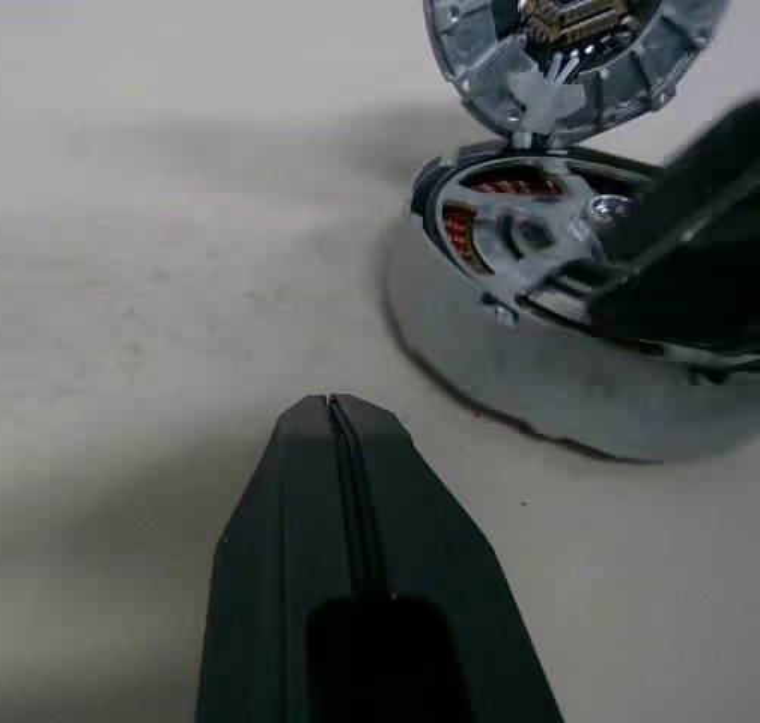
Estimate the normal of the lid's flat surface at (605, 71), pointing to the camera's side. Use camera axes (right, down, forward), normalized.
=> [-0.18, 0.53, -0.83]
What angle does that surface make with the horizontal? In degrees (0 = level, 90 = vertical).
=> 82 degrees
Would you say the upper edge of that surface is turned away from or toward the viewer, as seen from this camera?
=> toward
